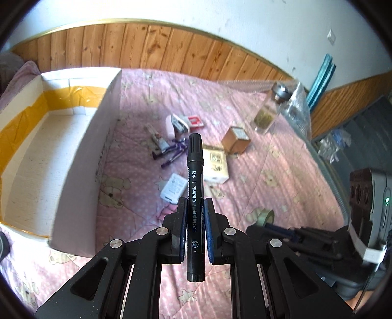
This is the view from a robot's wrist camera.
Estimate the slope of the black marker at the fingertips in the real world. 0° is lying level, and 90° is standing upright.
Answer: 9 degrees
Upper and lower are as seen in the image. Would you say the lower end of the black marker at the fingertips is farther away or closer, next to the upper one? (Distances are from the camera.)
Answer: Closer
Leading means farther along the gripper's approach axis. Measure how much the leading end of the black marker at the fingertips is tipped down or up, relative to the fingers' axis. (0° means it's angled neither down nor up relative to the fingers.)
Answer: 45 degrees up
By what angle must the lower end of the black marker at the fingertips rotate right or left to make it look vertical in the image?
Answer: 0 degrees
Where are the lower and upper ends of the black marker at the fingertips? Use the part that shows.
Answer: (195,282) and (195,133)
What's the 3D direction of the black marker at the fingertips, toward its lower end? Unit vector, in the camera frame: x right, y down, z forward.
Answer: (0.00, 0.86, -0.52)
